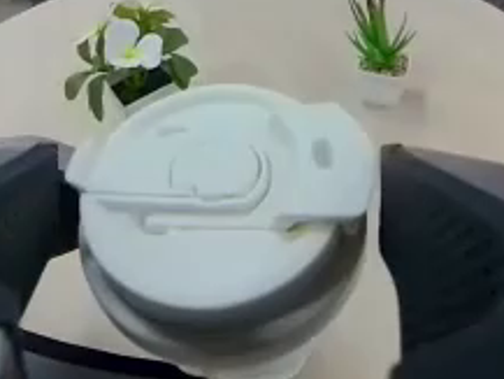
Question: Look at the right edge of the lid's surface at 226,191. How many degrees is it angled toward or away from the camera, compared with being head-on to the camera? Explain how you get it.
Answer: Normal (right, down, forward): (-0.10, -0.48, -0.87)
Result: 9 degrees toward.

